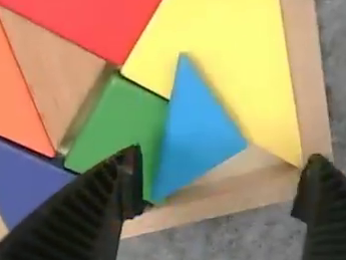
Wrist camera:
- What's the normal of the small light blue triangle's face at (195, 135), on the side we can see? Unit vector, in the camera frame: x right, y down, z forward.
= x=0.07, y=0.48, z=-0.87
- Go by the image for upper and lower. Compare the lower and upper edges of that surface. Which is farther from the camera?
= lower
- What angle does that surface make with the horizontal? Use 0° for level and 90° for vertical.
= 2 degrees
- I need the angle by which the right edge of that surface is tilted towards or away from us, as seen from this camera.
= away by 8 degrees
